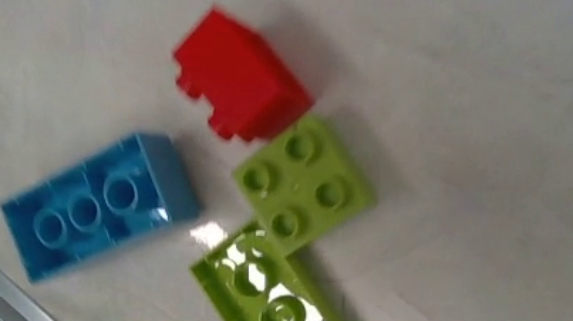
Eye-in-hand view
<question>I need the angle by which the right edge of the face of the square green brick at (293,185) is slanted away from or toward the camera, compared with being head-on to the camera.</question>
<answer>Toward by 18°.</answer>
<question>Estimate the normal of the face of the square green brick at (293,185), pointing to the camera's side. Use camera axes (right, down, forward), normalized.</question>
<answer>x=-0.32, y=-0.03, z=-0.95</answer>
